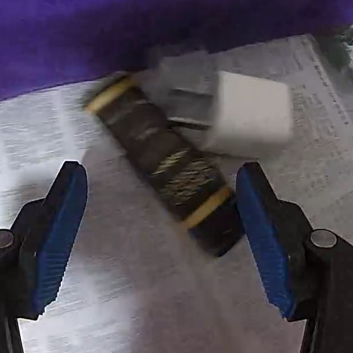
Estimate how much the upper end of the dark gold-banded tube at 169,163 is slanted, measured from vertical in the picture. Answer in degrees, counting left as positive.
38
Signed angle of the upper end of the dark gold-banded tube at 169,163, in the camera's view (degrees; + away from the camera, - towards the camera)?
4
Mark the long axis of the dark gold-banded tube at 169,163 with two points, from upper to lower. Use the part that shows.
104,80 and 235,245
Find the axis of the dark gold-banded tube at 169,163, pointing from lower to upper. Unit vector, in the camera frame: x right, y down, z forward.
x=-0.62, y=-0.78, z=0.02
